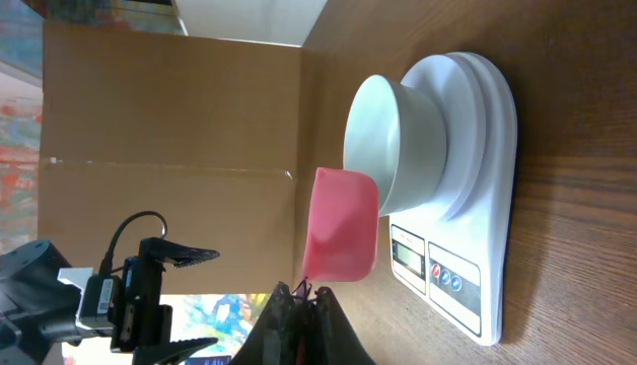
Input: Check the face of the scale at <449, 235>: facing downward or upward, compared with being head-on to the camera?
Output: down
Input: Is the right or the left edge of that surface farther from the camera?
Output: left
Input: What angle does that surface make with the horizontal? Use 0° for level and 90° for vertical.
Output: 8 degrees
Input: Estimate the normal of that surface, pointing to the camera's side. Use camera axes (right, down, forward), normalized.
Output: [-0.97, 0.10, -0.23]
